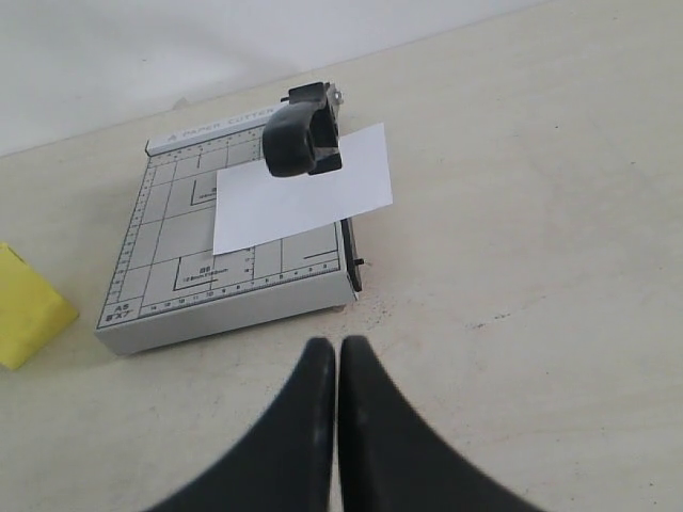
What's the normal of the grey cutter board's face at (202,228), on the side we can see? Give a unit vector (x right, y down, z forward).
(-0.26, -0.65, -0.71)

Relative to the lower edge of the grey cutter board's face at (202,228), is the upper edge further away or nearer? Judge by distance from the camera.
Further away.

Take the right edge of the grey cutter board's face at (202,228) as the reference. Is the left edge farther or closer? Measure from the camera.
Farther.

